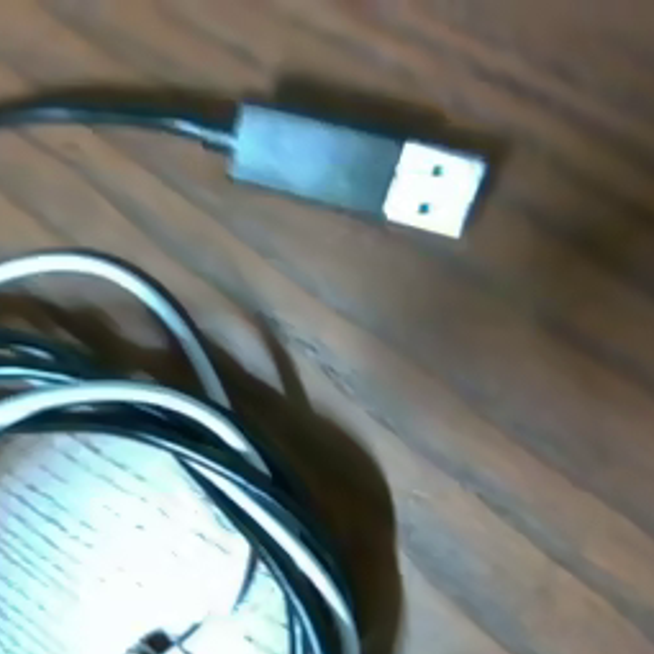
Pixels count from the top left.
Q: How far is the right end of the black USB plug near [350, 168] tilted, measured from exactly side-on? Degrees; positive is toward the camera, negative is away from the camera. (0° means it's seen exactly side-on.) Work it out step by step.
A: Ends: right [475, 201]; left [231, 137]
Axis, left to right (right, down, forward): x=0.93, y=0.33, z=-0.13
Result: 10
